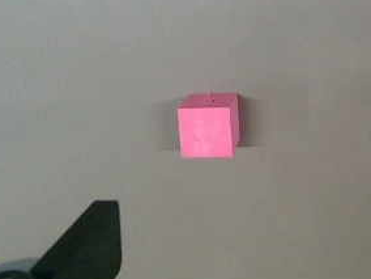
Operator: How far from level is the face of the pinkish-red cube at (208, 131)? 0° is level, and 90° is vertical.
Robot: 1°
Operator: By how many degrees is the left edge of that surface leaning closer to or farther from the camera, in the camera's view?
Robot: 12° farther from the camera
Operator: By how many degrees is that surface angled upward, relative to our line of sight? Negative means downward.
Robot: -20
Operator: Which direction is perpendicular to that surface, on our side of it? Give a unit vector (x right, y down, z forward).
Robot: [-0.24, 0.34, -0.91]
